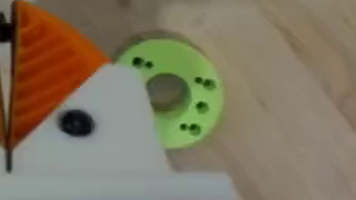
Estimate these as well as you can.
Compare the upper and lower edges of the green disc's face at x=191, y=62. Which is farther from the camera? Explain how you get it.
Normal (right, down, forward): [0.20, 0.23, -0.95]
Result: Lower
